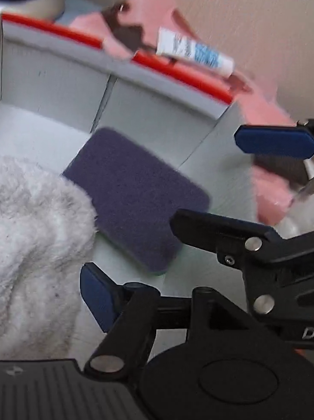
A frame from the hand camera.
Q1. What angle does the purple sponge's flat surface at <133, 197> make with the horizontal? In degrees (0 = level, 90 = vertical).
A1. 27 deg

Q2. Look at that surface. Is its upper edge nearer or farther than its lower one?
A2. farther

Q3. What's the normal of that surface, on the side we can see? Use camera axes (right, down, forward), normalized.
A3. (0.02, -0.27, -0.96)

